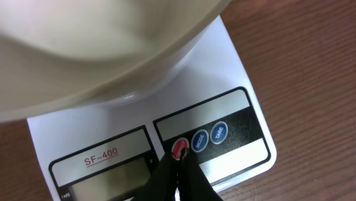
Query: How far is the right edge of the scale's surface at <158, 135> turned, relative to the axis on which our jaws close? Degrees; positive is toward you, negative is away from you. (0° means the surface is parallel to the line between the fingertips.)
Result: -3
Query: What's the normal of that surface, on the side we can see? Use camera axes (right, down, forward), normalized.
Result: x=0.05, y=-0.05, z=-1.00
